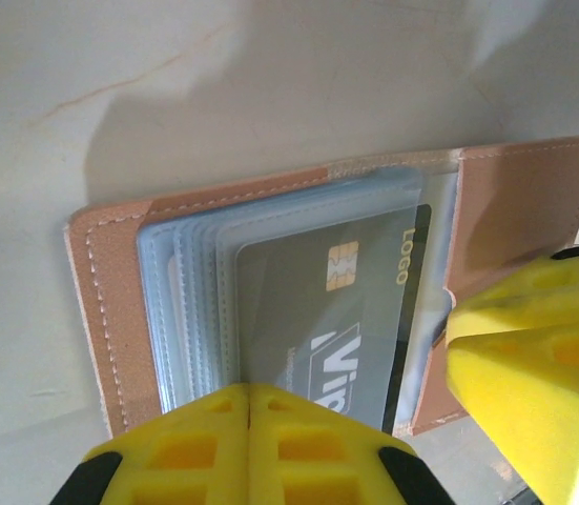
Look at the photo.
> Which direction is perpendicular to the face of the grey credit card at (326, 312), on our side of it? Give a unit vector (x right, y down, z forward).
x=0.57, y=0.33, z=-0.75
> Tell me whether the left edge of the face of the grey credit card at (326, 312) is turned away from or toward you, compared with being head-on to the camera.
toward
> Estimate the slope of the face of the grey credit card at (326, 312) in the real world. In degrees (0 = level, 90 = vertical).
1 deg
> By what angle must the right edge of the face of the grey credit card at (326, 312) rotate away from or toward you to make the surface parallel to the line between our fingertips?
turn it toward me by 29 deg
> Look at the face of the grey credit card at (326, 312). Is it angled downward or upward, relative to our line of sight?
down
